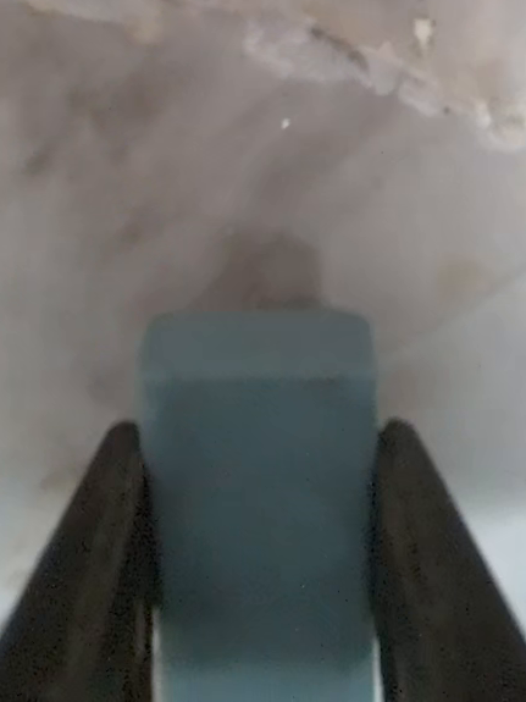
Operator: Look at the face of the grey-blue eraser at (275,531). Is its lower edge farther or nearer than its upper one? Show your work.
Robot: Normal (right, down, forward): [-0.04, 0.49, -0.87]
Result: Farther
